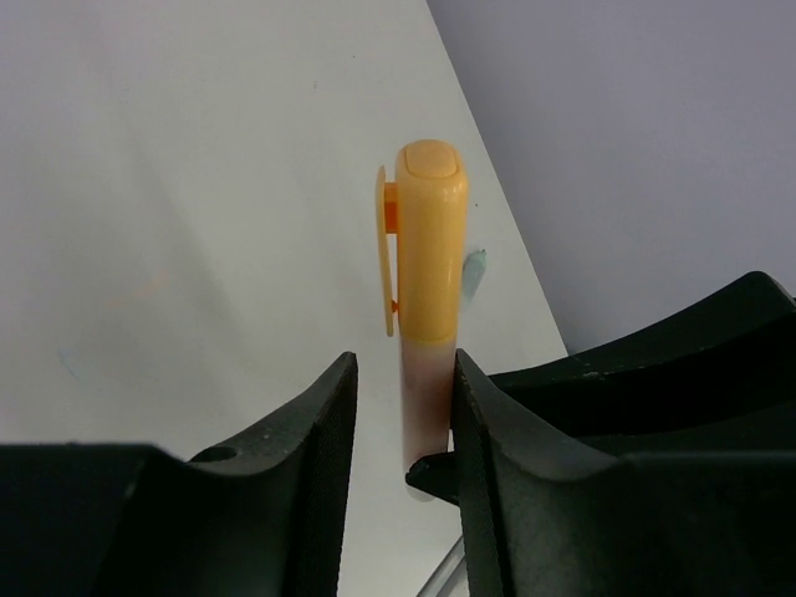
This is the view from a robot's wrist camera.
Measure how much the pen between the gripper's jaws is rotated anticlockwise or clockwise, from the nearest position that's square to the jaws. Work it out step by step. Ends: upper (427, 141); lower (428, 470)
Axis, lower to upper (right, down, forward): (-0.04, -0.78, -0.63)
Fingers: (0.01, -0.77, 0.64)
Result: 1° anticlockwise
